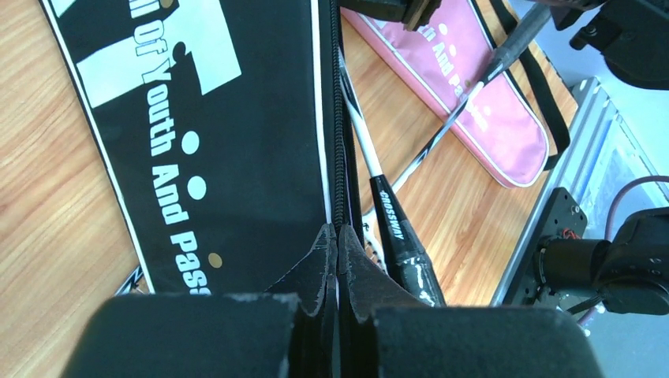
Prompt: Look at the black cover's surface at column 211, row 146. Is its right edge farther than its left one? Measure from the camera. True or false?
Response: false

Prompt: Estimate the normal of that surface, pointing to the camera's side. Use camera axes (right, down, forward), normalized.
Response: x=-0.41, y=0.09, z=-0.91

